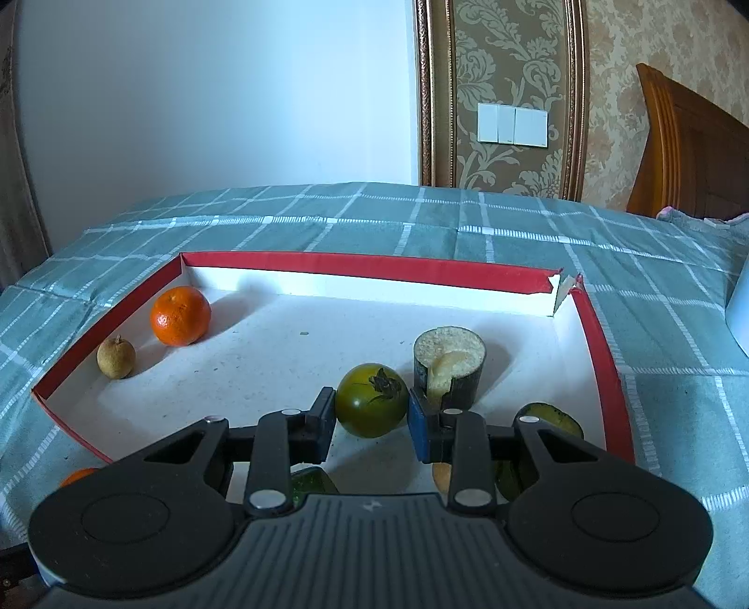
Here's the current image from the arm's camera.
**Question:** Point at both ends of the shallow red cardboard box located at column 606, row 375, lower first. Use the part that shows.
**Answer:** column 624, row 466 and column 577, row 287

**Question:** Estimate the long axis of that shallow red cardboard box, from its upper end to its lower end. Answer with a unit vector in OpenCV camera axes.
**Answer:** x=-0.26, y=0.58, z=-0.77

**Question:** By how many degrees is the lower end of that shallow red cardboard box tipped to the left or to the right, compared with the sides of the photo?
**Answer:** right by 15°

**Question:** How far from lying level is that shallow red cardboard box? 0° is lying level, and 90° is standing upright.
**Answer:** 2°

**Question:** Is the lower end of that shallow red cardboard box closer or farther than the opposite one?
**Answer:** closer

